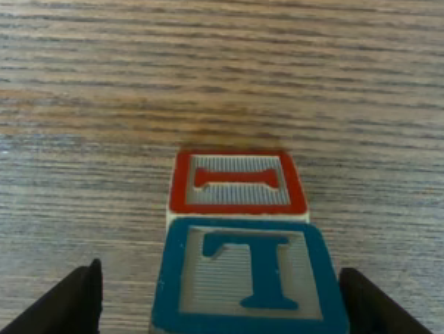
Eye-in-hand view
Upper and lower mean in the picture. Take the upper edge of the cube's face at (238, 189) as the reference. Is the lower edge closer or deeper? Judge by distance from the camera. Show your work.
Normal (right, down, forward): (0.00, -0.88, -0.47)
Result: Closer.

